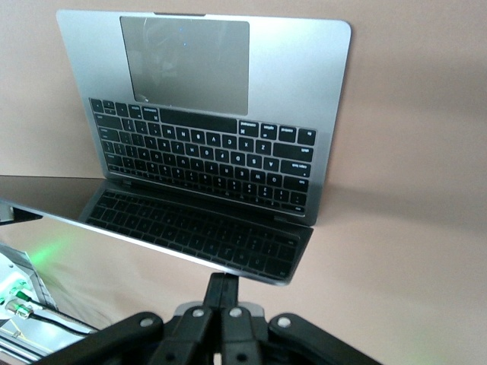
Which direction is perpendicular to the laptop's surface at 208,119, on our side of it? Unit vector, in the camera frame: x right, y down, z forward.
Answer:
(-0.34, 0.50, -0.80)
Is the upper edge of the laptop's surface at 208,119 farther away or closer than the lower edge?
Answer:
closer
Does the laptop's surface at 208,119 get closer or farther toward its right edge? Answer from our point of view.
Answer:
closer
